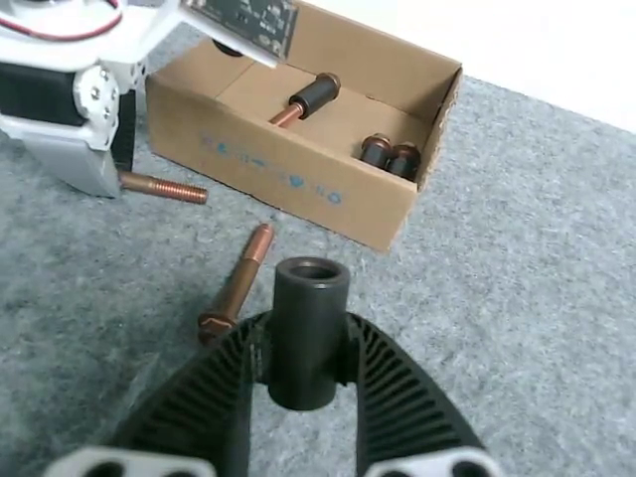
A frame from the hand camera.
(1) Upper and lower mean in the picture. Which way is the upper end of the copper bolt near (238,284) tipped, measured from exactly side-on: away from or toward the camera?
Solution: Away from the camera
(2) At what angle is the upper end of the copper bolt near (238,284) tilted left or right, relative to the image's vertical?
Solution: Right by 28 degrees
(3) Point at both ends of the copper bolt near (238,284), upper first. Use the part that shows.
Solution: (269,225) and (205,346)
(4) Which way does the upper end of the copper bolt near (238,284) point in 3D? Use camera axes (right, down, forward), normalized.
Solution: (0.24, -0.63, 0.74)
